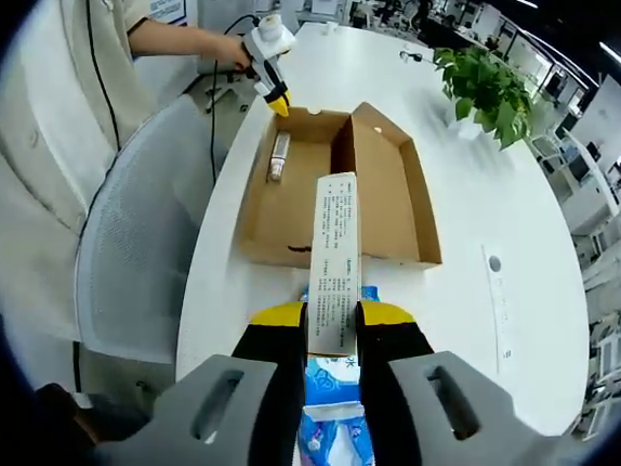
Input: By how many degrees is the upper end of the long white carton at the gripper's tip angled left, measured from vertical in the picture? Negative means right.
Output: -3
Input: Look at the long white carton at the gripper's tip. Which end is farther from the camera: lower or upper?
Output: upper
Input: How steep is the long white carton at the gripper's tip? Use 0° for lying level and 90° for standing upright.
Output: 4°
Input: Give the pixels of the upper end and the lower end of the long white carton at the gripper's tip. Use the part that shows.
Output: (339,172) and (330,354)
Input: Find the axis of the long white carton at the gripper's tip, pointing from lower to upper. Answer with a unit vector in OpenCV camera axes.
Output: x=0.09, y=-0.92, z=0.37
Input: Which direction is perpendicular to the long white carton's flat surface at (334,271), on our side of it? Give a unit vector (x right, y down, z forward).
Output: x=-0.26, y=-0.38, z=-0.89
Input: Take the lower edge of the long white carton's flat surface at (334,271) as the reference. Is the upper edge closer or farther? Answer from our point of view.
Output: farther
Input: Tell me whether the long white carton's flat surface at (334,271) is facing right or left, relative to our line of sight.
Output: left
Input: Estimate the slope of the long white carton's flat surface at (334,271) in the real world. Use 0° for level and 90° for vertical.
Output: 19°
